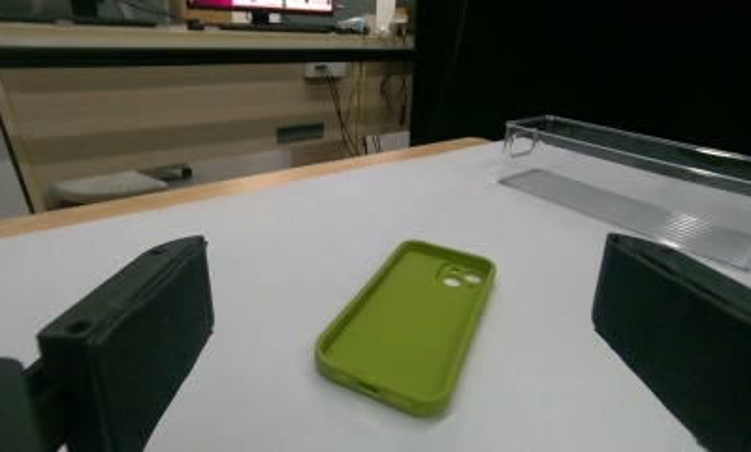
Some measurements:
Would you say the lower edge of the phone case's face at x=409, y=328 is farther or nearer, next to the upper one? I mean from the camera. nearer
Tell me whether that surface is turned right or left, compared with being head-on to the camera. right
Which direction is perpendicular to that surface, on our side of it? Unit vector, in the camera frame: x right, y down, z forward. (0.07, -0.89, -0.45)
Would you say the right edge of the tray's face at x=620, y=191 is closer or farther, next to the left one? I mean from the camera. closer
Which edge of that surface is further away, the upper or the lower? lower
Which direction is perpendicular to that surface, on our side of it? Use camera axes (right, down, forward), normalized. (-0.75, 0.26, -0.60)
